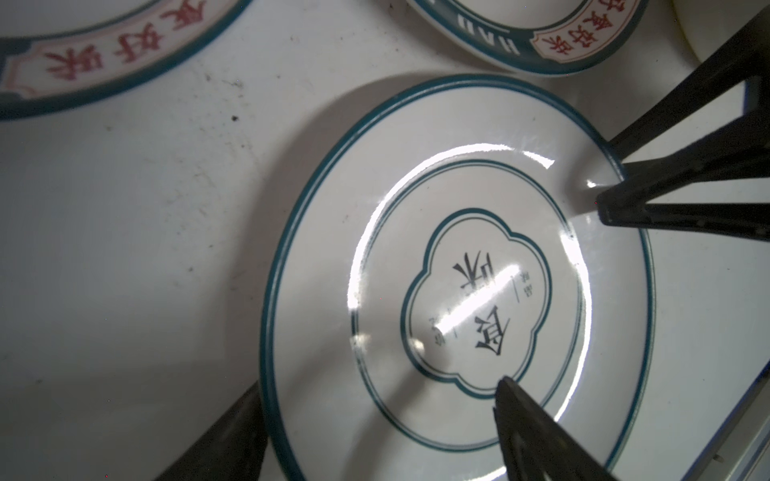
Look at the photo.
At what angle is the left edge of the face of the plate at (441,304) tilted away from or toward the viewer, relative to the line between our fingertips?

Toward the viewer by 18°

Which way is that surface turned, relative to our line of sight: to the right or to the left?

To the right

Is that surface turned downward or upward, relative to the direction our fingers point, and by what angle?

Upward by 25°

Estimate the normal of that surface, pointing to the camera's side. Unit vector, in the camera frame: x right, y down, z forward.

(0.32, 0.04, -0.95)

